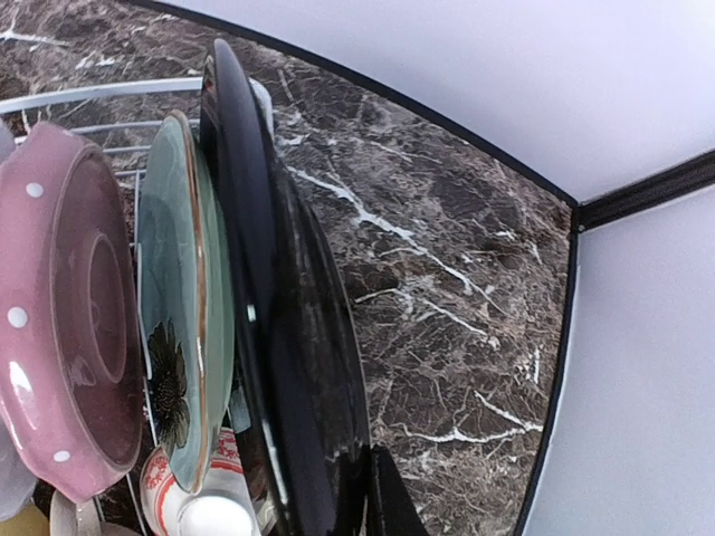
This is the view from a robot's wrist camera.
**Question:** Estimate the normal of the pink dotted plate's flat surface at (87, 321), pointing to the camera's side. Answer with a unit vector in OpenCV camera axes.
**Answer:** [0.93, -0.08, 0.37]

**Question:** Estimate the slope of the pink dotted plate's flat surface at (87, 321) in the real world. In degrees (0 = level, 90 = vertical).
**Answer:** 90 degrees.

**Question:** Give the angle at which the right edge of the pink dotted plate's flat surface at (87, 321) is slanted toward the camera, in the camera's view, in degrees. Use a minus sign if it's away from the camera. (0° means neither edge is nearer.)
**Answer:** -71

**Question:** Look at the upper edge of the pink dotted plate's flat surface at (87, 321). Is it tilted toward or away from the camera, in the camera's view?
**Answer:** Away.

